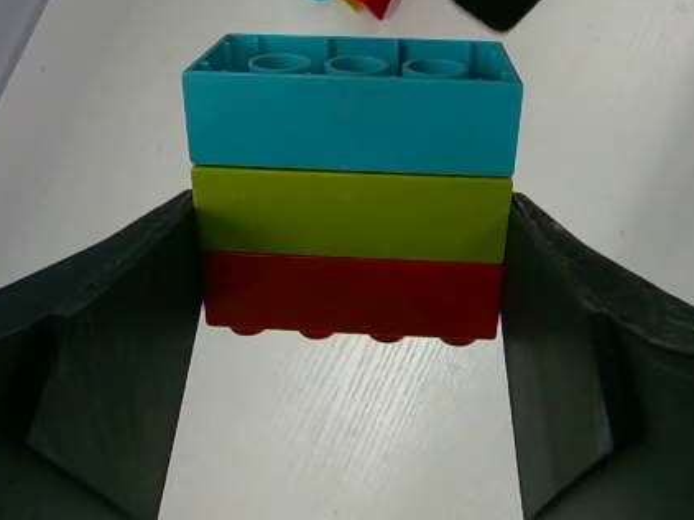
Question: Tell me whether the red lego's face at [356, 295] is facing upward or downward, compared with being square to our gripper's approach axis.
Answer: Upward

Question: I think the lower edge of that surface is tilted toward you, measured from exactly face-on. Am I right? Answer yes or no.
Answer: No

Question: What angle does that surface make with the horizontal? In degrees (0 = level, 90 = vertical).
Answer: 37 degrees

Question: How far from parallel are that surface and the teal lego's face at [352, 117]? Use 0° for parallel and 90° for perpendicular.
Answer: 0 degrees

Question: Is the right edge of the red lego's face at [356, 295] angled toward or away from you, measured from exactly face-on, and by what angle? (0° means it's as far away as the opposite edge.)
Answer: 6 degrees toward me

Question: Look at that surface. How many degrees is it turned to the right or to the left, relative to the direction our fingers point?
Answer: 4 degrees to the left

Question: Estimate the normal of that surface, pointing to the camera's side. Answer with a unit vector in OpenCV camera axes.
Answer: (-0.10, 0.52, -0.85)

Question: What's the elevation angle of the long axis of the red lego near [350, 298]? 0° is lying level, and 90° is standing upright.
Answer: 19 degrees

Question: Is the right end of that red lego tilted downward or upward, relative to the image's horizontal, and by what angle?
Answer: 2 degrees downward

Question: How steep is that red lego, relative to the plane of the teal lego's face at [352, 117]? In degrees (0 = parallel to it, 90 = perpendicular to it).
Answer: 0 degrees

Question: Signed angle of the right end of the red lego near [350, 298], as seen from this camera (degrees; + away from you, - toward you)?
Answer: -5

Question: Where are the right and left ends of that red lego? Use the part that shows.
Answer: [501, 303] and [198, 292]

